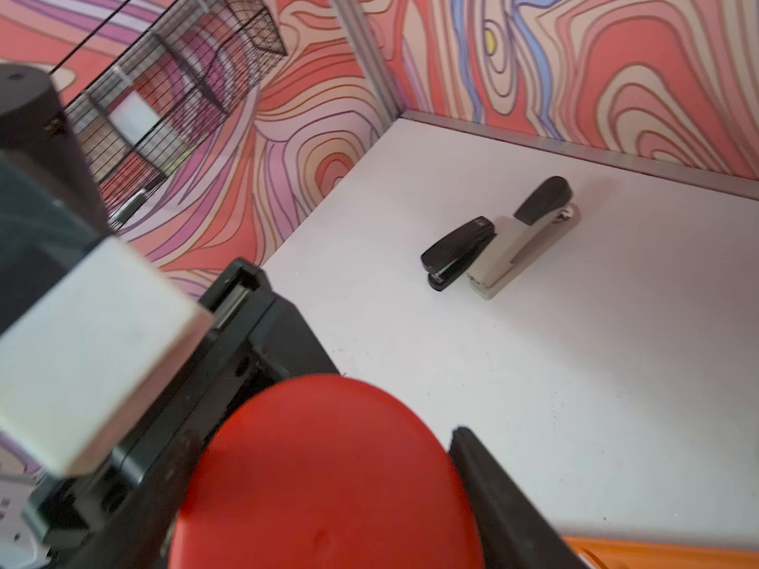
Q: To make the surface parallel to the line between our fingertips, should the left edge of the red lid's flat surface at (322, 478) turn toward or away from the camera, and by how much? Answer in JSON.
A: {"turn": "away", "degrees": 1}
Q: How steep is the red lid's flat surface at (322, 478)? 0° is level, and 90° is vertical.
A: 32 degrees.
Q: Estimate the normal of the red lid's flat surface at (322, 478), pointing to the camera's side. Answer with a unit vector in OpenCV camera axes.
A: x=0.12, y=-0.47, z=-0.88
